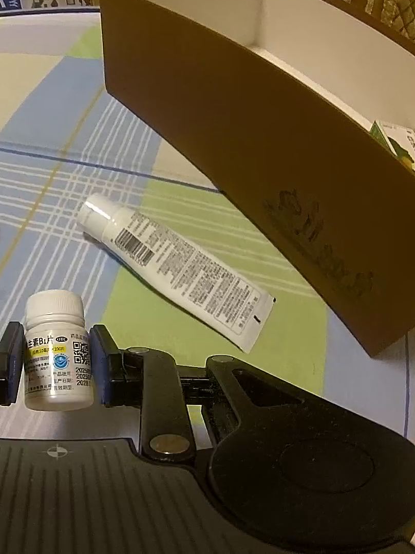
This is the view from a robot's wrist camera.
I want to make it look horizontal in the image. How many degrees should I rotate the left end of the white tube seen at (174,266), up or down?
Turn it down by 34 deg

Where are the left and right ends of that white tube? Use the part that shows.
(82,205) and (265,328)

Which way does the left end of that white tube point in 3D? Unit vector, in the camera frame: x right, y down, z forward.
[-0.83, -0.55, -0.10]

